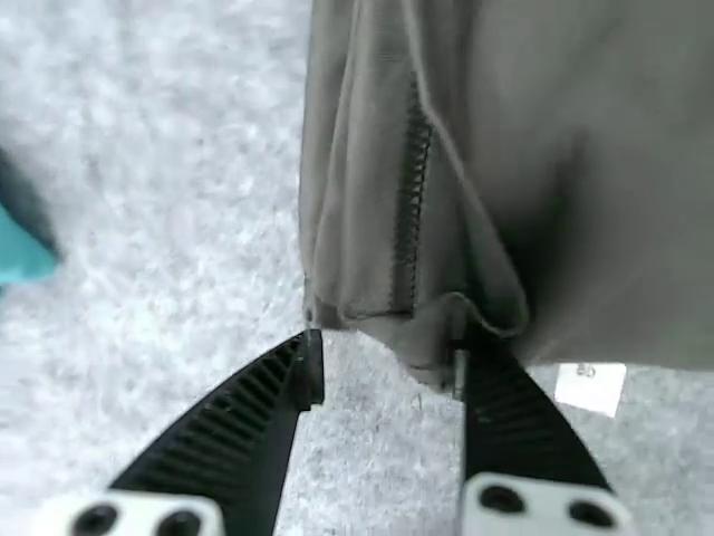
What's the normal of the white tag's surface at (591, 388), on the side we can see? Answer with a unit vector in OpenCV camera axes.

(0.02, 0.48, -0.88)

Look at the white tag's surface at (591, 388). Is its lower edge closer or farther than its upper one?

Farther

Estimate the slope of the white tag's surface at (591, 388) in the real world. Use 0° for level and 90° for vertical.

2 deg

